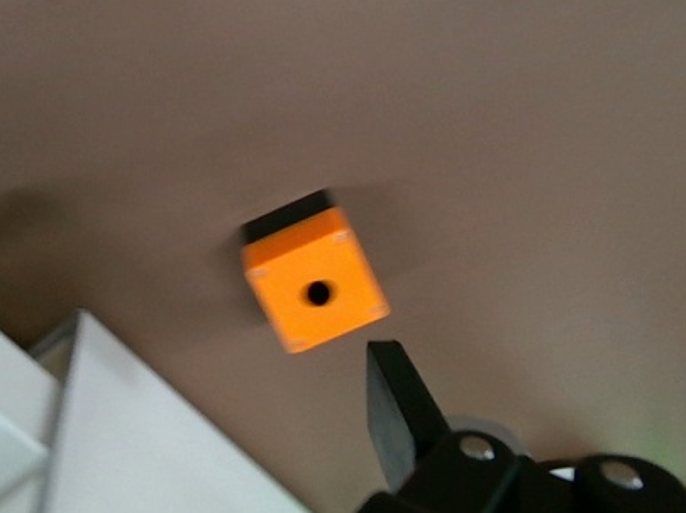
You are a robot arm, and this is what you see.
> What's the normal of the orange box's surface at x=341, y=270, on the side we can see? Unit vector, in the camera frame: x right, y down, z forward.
(0.19, 0.50, -0.84)
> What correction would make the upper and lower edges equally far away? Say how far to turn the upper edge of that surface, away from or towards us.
turn it away from us by 32 degrees
